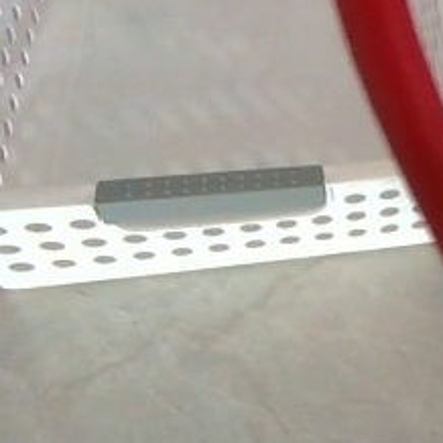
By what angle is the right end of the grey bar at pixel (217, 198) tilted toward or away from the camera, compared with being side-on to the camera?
6° toward.
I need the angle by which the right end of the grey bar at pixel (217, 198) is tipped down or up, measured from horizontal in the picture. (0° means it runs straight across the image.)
4° up.
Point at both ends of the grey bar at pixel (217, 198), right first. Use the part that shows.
(325, 190) and (96, 206)
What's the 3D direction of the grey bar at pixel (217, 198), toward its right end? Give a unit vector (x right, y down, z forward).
[0.99, -0.07, -0.10]
